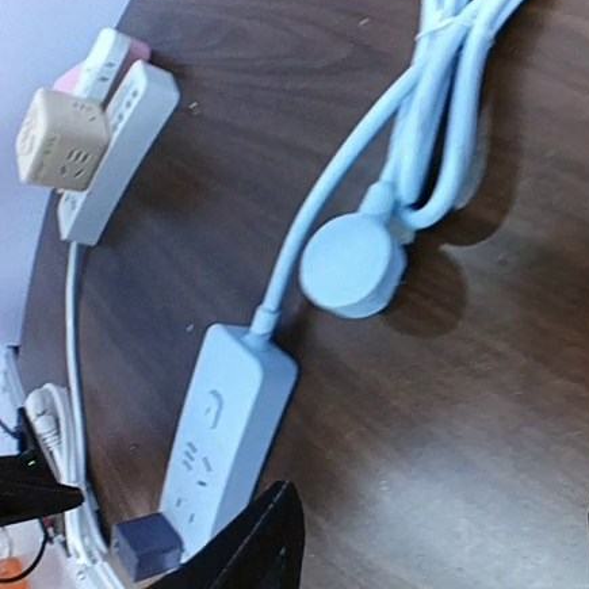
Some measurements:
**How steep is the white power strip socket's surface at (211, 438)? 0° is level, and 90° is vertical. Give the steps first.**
Normal (right, down, forward): [-0.67, -0.07, -0.74]
Up: [-0.67, -0.07, -0.74]
Result: 0°

